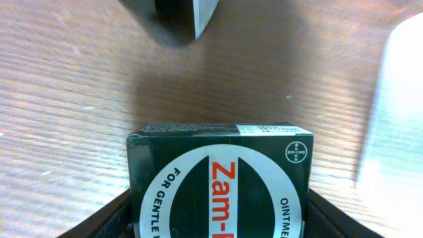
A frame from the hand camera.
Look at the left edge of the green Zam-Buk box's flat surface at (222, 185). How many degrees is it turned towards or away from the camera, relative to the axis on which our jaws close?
3 deg towards the camera
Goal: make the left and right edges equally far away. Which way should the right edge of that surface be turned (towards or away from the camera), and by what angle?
turn it 5 deg towards the camera
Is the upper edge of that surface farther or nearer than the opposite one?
nearer
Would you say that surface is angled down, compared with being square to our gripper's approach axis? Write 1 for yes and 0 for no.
0
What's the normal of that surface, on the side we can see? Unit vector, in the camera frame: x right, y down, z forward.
[0.04, 0.13, -0.99]
